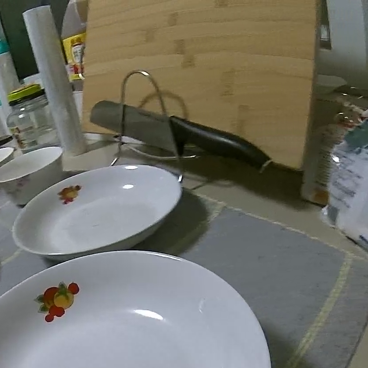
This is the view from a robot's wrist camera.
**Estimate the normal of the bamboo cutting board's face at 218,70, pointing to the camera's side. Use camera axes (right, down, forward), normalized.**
(-0.61, 0.10, -0.79)

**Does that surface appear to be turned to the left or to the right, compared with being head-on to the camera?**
Left.

